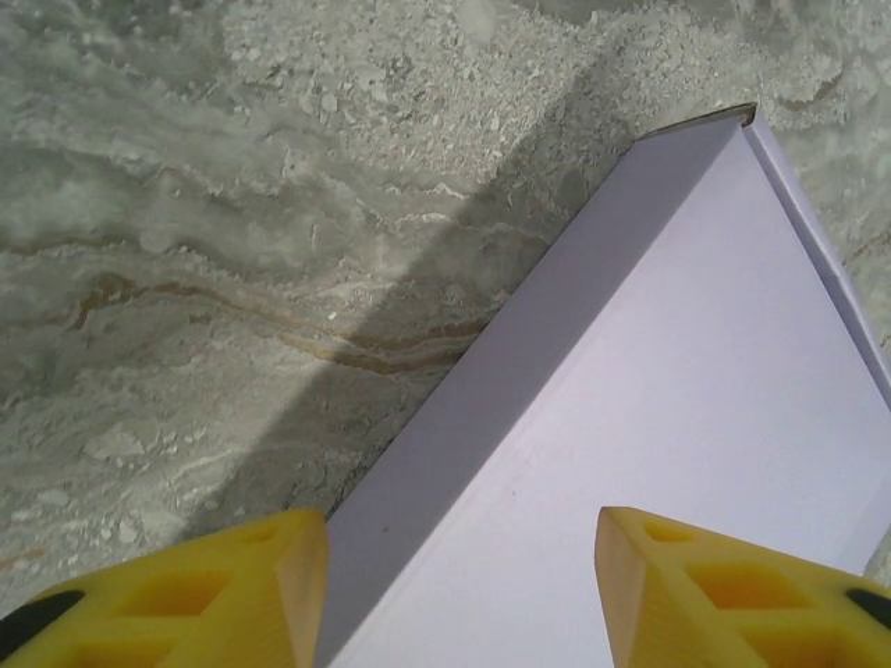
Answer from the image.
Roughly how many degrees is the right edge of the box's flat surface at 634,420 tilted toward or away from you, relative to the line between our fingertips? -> Away from me by 28°
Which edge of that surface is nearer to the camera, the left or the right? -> The left edge
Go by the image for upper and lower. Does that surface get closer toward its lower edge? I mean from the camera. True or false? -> False
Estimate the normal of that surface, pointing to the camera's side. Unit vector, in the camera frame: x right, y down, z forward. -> [0.45, 0.14, -0.88]
